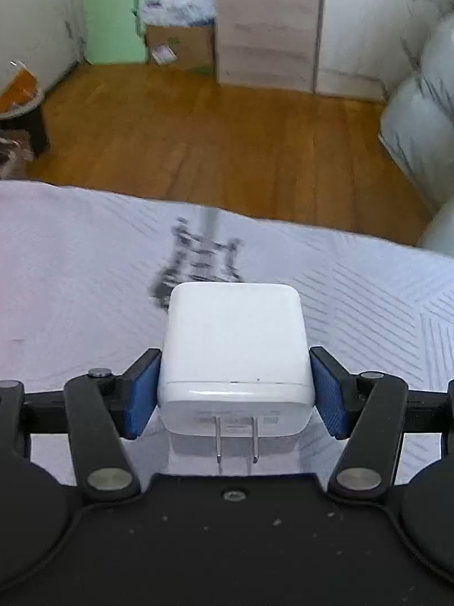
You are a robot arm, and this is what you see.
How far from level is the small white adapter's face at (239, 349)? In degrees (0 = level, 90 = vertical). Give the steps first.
Normal (right, down, forward): [0.01, -0.70, -0.71]
Up: [0.00, -0.55, -0.83]
Result: 11°
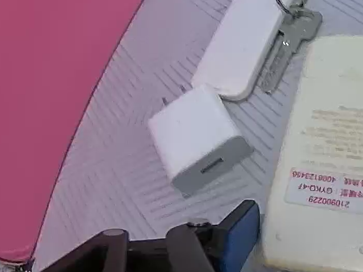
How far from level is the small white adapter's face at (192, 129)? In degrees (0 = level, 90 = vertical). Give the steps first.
Normal (right, down, forward): [-0.42, -0.48, -0.77]
Up: [-0.45, -0.42, -0.79]
Result: 4°
